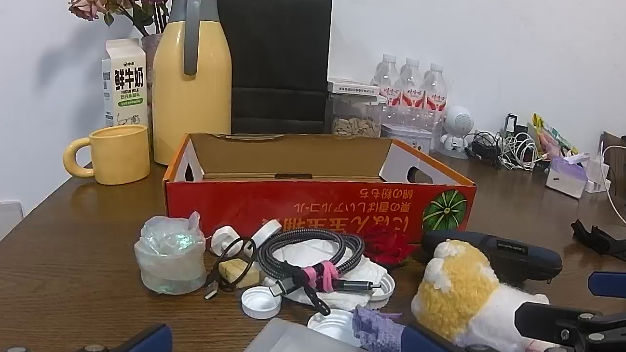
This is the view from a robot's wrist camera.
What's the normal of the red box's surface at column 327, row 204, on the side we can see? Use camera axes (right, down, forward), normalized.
(0.23, 0.33, -0.91)
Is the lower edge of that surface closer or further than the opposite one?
further
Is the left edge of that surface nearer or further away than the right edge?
nearer
